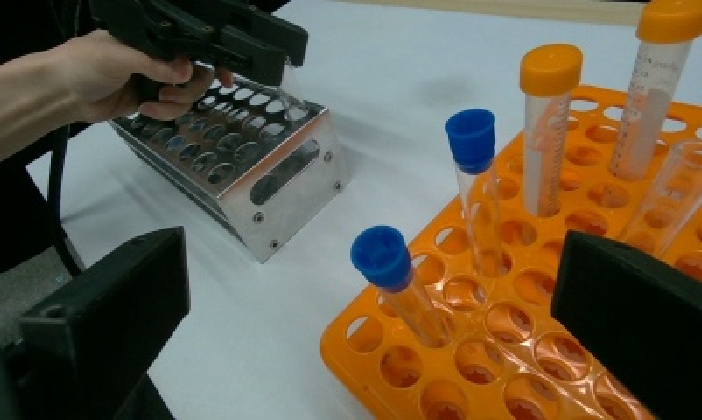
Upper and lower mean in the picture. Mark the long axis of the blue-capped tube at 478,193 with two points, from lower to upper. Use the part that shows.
489,277 and 468,109
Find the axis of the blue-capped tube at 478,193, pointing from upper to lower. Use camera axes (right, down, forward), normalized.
x=0.31, y=0.65, z=0.69
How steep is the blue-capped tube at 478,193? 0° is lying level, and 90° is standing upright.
85°
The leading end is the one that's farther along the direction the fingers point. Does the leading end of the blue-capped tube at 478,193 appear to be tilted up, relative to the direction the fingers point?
no
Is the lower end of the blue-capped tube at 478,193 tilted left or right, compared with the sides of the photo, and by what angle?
right by 7°
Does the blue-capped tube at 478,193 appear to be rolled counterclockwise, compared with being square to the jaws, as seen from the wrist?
yes
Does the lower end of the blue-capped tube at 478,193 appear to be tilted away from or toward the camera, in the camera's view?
away from the camera
